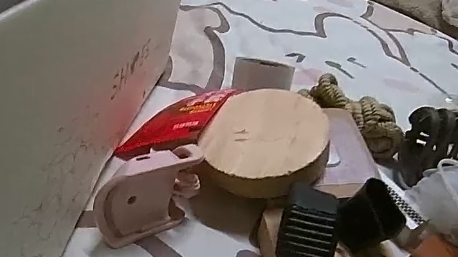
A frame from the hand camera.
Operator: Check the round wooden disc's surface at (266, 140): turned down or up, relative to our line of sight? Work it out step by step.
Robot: Normal (right, down, forward): [-0.17, -0.71, -0.68]
Result: Up.
